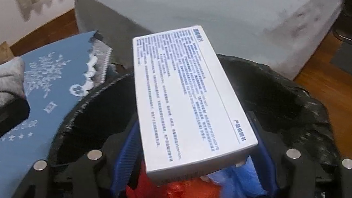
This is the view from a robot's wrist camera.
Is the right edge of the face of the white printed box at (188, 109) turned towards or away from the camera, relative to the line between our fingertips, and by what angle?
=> towards the camera by 2°
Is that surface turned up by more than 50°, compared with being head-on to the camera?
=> no
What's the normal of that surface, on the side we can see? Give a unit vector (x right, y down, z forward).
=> x=-0.10, y=-0.56, z=-0.82
